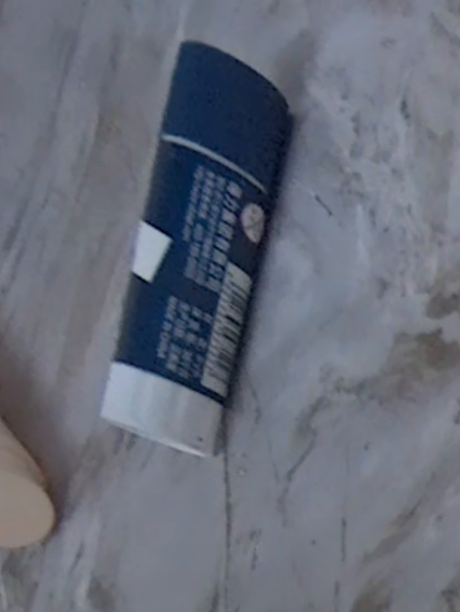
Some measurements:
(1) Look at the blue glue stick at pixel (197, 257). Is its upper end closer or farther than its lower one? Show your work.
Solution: Ends: upper (239, 59); lower (159, 442)
Axis, lower to upper (right, down, forward): [0.31, -0.94, 0.17]
Result: Farther.
